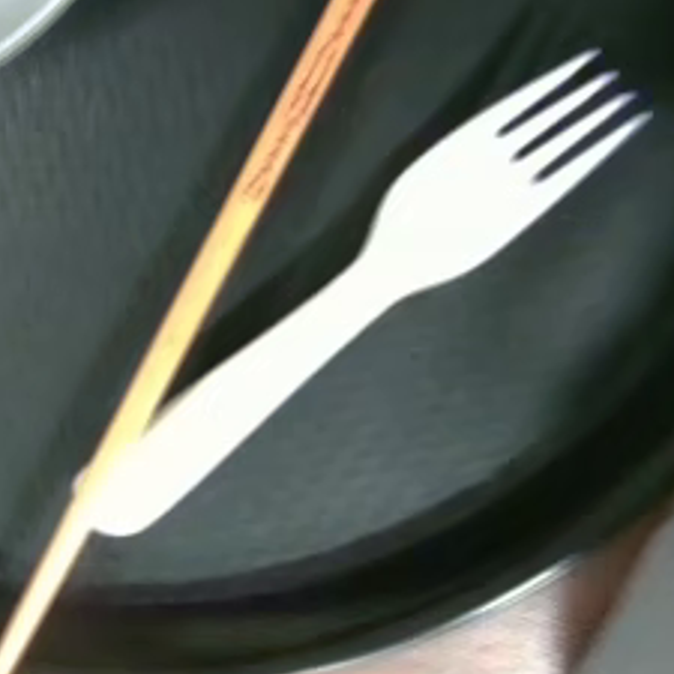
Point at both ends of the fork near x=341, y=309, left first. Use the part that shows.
x=92, y=523 and x=614, y=74
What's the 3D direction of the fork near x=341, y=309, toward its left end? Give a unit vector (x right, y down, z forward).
(-0.73, 0.62, 0.29)
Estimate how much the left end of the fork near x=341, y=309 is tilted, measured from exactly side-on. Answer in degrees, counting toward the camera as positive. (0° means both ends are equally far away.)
-17
